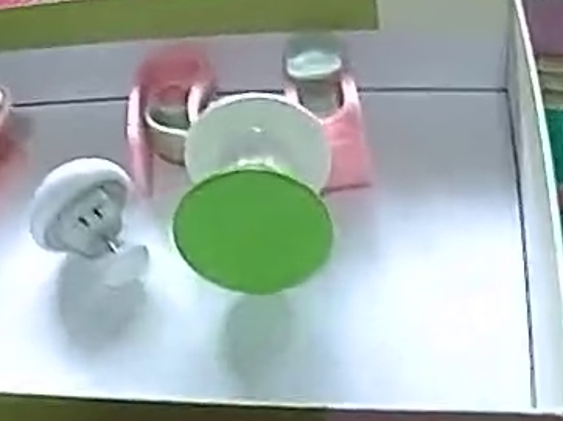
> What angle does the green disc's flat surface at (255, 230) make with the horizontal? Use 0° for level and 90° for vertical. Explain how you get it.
Normal (right, down, forward): (-0.10, 0.57, -0.82)
Up: (-0.11, -0.78, -0.62)
Result: 86 degrees
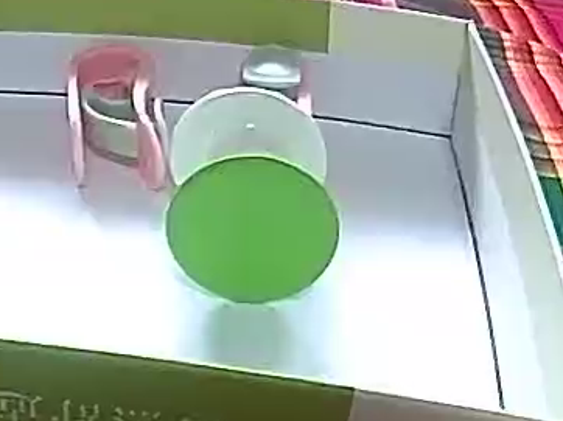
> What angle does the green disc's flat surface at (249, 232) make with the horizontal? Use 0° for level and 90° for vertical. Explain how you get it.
Normal (right, down, forward): (0.02, 0.52, -0.85)
Up: (0.10, -0.84, -0.54)
Result: 88 degrees
